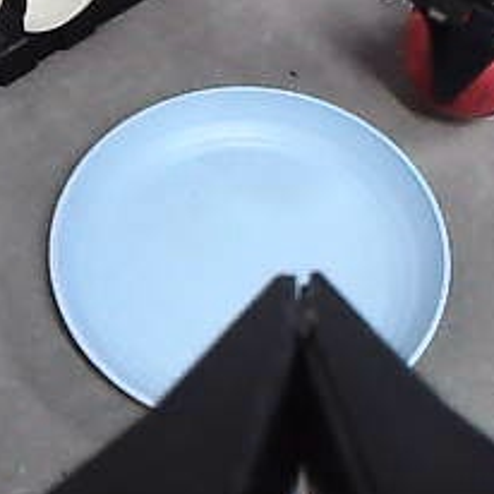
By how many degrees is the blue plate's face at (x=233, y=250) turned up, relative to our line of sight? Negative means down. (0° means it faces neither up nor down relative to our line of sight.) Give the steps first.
Normal (right, down, forward): [0.05, -0.51, -0.86]
Result: 30
